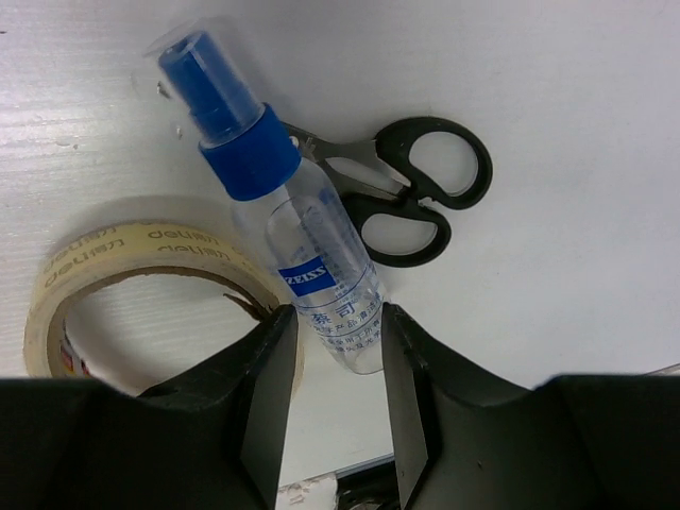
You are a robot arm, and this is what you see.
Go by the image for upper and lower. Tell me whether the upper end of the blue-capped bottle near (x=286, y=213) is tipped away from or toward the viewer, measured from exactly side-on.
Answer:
toward the viewer
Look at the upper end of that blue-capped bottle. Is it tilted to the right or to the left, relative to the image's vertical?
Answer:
to the left
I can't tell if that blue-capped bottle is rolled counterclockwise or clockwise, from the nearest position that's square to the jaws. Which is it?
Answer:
counterclockwise
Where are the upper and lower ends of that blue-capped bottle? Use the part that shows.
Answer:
(x=180, y=39) and (x=380, y=368)
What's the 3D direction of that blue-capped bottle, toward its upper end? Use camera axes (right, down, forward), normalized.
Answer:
x=-0.45, y=-0.78, z=-0.43
